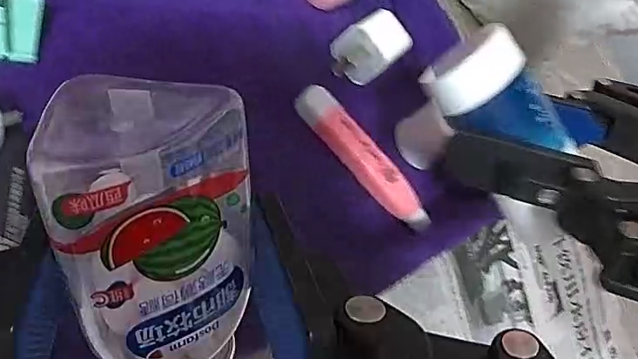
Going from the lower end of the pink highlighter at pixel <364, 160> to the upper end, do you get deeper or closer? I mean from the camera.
Closer
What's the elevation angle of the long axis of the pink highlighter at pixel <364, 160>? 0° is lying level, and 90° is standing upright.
2 degrees
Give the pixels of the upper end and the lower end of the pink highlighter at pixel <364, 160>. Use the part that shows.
<302, 92> and <424, 229>
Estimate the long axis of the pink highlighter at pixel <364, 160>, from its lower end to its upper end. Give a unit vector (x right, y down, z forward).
[-0.67, -0.73, -0.16]
